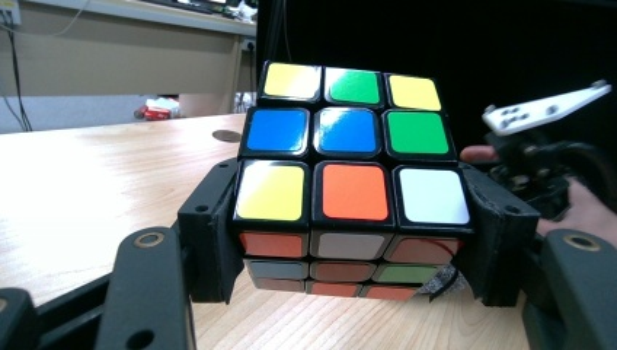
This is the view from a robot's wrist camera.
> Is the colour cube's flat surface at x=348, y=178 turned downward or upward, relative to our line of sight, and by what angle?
33° upward
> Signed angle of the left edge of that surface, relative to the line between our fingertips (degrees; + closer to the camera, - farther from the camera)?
-1
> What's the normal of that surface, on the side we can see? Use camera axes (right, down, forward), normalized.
[-0.01, -0.55, -0.83]
